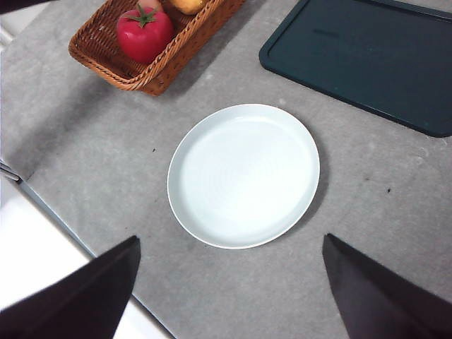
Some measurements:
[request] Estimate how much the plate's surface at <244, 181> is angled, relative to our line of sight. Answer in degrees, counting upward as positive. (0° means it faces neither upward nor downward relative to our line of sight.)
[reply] 22
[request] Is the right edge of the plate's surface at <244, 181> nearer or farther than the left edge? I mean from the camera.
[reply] Nearer.
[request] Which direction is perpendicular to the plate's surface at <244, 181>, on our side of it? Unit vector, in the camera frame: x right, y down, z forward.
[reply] x=-0.30, y=-0.40, z=-0.87
